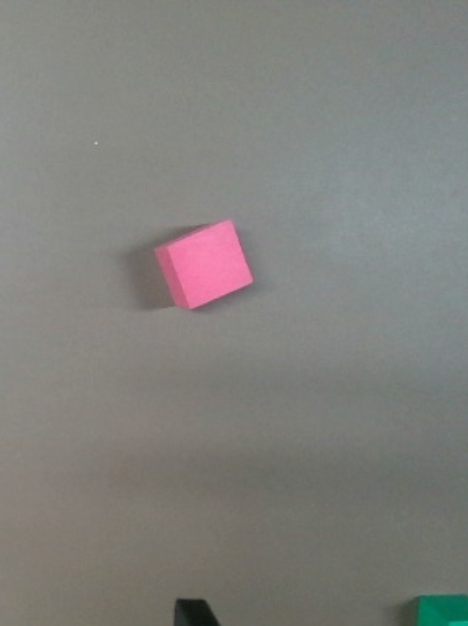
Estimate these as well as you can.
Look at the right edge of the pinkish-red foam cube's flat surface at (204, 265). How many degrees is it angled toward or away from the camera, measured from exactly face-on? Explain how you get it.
Normal (right, down, forward): x=0.25, y=0.06, z=-0.97
Result: away by 12 degrees
